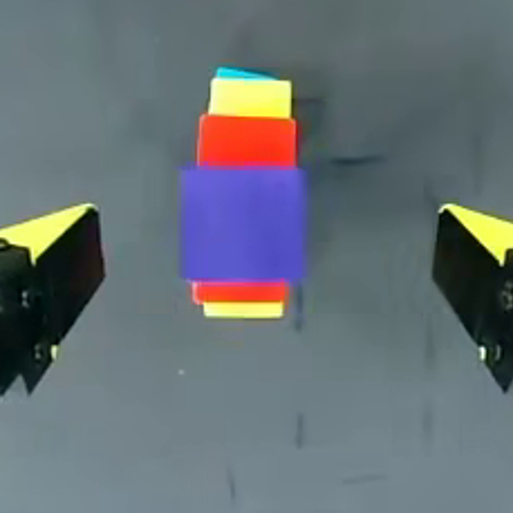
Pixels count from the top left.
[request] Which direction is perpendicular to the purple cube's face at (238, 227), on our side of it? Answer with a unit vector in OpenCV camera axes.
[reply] x=0.00, y=0.26, z=-0.97
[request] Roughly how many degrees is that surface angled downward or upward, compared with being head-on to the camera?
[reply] Down by 11 degrees.
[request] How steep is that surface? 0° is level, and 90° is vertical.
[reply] 3 degrees.
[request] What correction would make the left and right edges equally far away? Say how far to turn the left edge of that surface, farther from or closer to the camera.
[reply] Turn it closer to the camera by 2 degrees.
